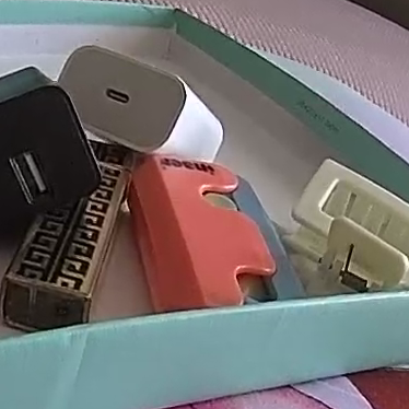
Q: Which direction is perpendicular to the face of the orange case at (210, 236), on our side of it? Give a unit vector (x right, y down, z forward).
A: [0.30, -0.82, -0.48]
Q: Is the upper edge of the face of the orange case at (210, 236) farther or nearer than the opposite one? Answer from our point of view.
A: farther
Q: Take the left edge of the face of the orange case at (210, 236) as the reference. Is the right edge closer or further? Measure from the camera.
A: further
